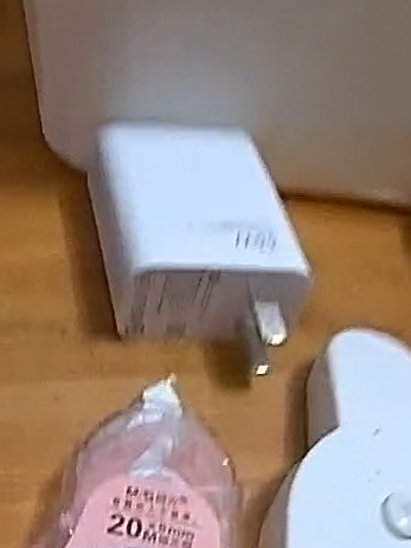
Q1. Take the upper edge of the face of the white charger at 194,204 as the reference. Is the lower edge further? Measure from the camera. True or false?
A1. false

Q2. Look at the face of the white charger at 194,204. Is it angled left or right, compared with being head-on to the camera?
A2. right

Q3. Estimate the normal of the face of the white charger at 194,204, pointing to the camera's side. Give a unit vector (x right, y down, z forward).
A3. [0.23, -0.68, -0.70]

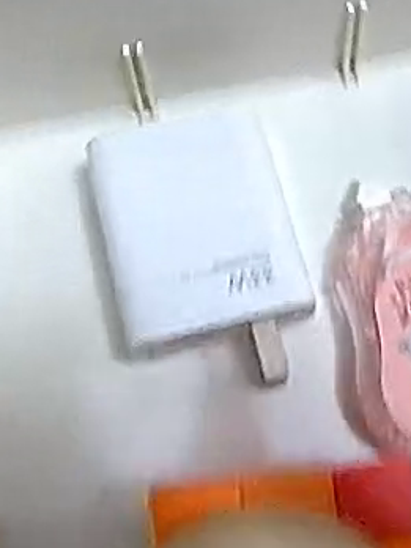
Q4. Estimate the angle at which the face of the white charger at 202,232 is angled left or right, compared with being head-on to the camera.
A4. 4° left

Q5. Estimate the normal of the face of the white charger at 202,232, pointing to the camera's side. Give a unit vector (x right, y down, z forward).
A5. [-0.07, -0.25, -0.97]

